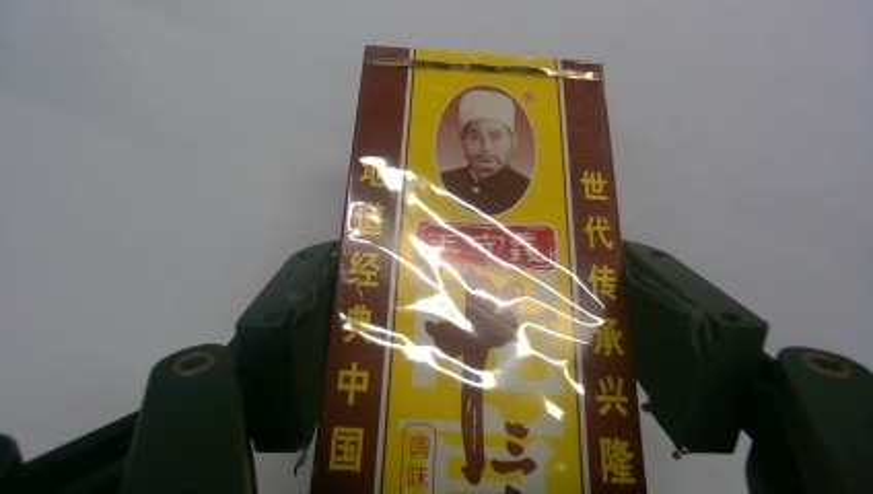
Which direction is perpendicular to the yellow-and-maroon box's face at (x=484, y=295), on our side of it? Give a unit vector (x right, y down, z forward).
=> [0.03, -0.31, -0.95]
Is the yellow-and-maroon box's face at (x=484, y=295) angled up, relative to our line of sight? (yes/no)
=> yes
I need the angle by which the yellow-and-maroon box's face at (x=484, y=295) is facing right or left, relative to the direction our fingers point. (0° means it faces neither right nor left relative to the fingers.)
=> 2° right
